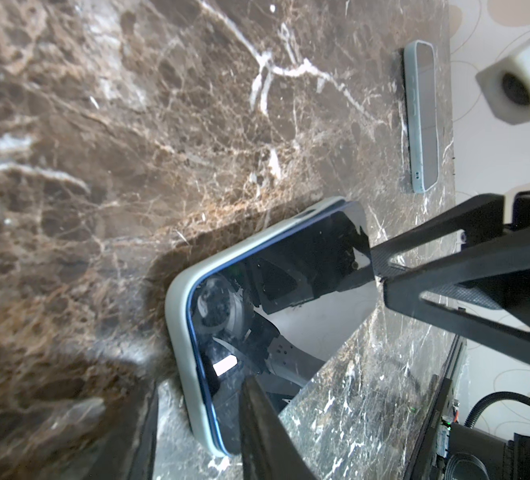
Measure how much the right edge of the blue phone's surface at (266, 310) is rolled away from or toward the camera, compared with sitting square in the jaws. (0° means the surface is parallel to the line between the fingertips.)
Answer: away by 37 degrees
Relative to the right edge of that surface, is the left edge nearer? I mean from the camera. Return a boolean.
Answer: true
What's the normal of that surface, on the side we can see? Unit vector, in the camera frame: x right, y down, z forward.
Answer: (0.78, -0.01, -0.62)
